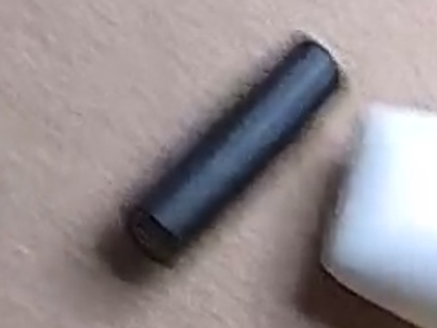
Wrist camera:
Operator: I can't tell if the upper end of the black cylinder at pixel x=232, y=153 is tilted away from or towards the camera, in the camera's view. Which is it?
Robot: Away
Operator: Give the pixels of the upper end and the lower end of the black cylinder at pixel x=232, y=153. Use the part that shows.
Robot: x=328, y=48 and x=130, y=254
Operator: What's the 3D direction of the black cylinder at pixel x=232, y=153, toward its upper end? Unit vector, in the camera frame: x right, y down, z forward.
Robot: (0.65, -0.64, 0.41)
